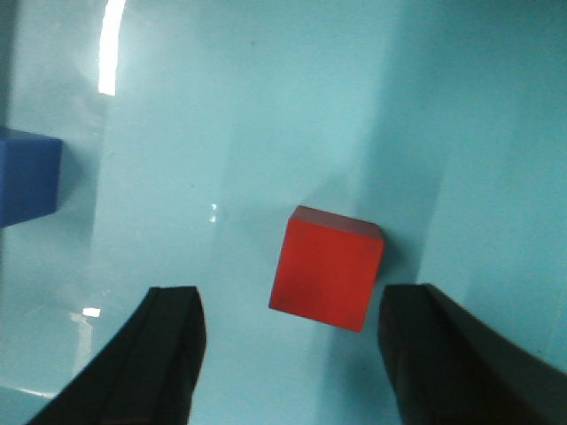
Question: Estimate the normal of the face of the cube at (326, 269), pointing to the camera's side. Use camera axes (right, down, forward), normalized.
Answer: [-0.10, 0.12, -0.99]

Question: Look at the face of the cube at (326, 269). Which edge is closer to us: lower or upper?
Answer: Upper.

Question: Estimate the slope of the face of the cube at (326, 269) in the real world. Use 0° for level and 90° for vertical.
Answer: 1 deg.

